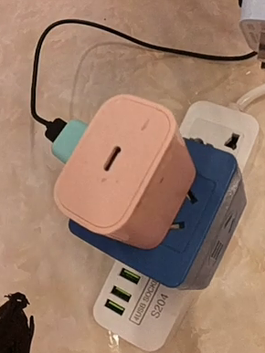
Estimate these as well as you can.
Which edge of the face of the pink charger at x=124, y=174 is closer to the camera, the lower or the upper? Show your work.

Normal (right, down, forward): x=-0.29, y=-0.31, z=-0.91
Result: Lower.

